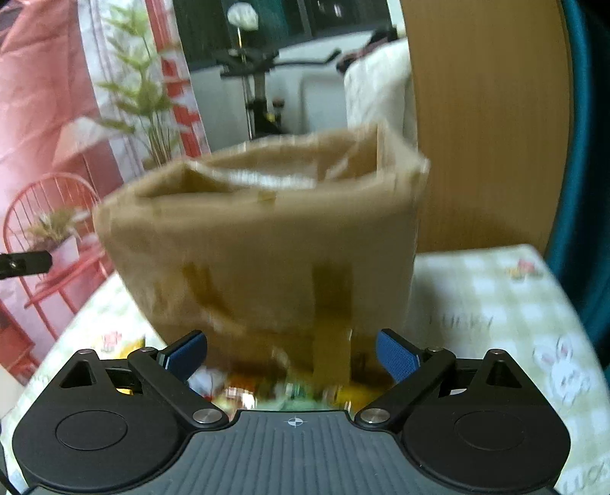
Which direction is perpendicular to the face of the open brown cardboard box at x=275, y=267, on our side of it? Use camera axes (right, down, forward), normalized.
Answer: (-0.18, 0.58, -0.80)
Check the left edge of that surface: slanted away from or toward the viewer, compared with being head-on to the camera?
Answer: Away.
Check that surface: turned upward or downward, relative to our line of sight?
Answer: Down.
